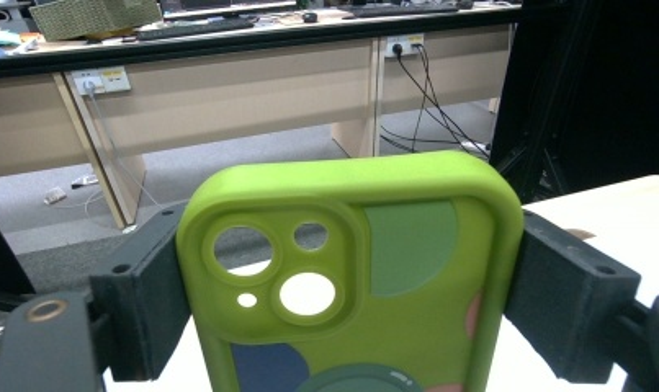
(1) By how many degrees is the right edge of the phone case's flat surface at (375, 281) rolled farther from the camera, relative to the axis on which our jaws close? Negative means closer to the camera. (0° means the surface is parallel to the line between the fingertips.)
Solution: 0
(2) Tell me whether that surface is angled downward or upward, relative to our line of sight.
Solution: Down
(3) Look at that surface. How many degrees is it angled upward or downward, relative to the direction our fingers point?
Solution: 1° down
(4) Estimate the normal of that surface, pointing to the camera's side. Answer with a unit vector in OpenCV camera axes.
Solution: [0.05, 0.31, -0.95]
